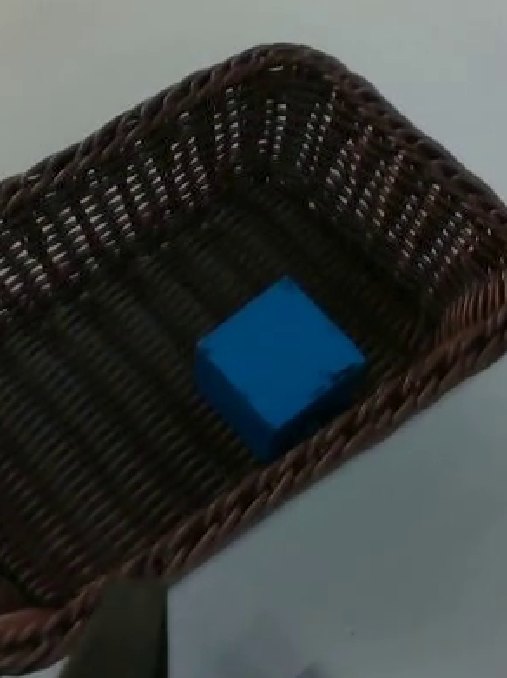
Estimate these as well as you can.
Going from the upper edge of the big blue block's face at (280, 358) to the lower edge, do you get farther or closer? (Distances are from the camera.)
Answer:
Closer.
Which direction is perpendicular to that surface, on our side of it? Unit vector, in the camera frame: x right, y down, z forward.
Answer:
x=0.07, y=-0.44, z=-0.90
